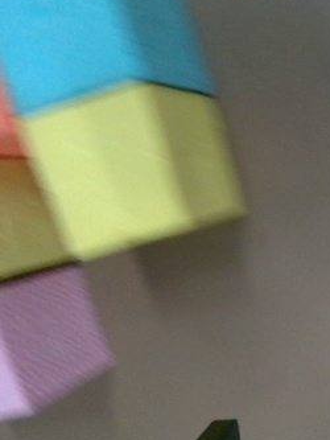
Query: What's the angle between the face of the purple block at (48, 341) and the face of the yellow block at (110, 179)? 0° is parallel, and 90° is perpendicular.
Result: 89 deg.
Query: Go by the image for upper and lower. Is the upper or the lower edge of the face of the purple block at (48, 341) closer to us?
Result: Lower.
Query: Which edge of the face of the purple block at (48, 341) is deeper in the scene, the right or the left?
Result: Right.
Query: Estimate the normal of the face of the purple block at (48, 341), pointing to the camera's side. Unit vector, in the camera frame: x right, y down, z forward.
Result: (0.82, -0.22, -0.53)
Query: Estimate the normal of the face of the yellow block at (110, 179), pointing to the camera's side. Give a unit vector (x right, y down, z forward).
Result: (-0.49, 0.14, -0.86)
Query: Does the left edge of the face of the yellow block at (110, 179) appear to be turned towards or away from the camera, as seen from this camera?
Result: Away.
